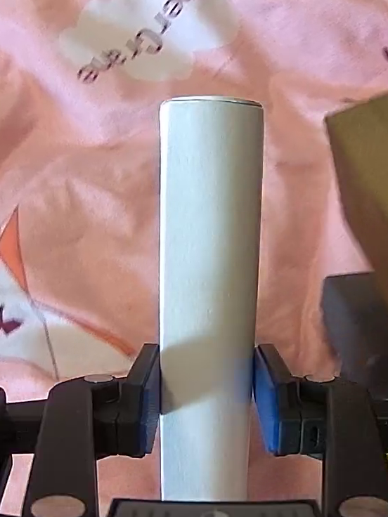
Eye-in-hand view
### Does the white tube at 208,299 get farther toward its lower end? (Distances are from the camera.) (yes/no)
yes

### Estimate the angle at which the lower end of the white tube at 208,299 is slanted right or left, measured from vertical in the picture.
2° left

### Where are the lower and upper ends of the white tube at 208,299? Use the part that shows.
200,502 and 215,96

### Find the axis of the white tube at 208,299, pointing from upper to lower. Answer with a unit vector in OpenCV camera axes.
[-0.03, 0.98, 0.18]

